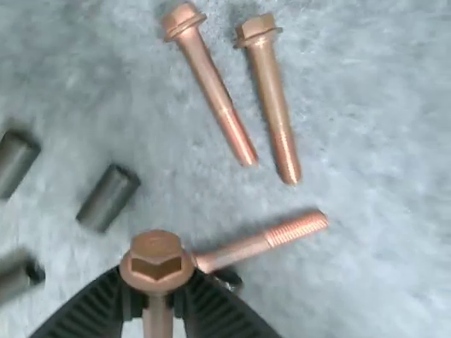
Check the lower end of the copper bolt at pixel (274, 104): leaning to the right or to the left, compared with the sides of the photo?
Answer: right
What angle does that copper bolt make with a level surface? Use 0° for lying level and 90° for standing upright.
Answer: 5°
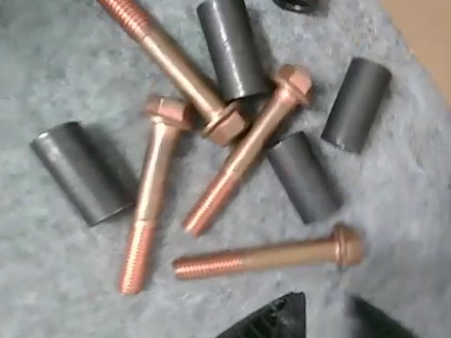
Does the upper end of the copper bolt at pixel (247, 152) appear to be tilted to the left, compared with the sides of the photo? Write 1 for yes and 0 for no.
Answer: 0
